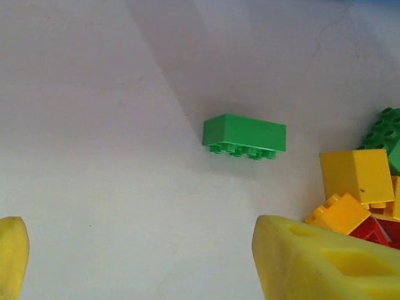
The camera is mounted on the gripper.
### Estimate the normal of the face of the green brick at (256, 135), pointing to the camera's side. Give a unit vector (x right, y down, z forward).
(0.42, -0.08, -0.90)

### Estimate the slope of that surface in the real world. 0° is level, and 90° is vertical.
1 deg.

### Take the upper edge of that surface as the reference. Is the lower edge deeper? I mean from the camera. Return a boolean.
False

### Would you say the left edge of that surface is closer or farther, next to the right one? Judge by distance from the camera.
Closer.

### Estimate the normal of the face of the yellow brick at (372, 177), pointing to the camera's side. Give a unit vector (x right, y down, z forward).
(0.41, -0.09, -0.91)

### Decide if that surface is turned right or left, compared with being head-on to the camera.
Right.

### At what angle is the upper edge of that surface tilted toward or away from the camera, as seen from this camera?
5 deg away from the camera.

